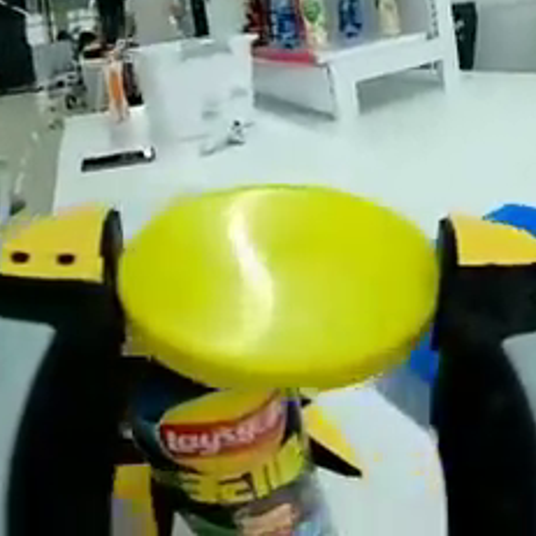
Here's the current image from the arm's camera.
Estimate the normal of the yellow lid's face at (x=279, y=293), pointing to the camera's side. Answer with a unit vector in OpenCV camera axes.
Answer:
(0.05, -0.69, -0.72)
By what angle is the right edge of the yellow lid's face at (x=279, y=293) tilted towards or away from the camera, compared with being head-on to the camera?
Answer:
5 deg away
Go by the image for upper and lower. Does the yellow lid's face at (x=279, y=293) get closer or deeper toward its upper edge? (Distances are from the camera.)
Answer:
Deeper
